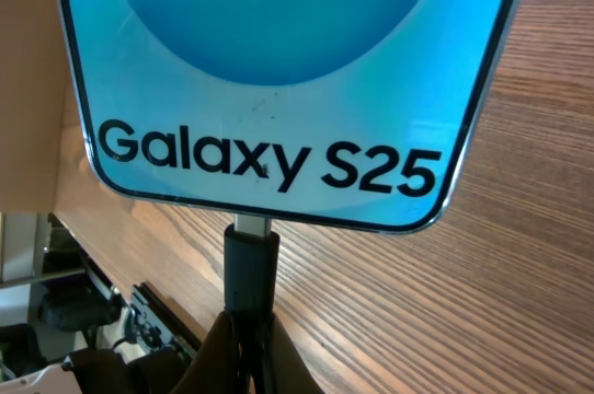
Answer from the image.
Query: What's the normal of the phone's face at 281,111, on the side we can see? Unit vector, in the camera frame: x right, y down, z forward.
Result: [-0.08, 0.45, -0.89]
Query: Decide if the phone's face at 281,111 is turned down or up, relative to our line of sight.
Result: down
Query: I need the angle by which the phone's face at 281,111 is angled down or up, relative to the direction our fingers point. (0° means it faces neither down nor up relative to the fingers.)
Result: down by 2 deg
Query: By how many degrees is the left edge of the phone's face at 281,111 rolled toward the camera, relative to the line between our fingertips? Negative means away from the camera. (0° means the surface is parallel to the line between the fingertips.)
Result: -11
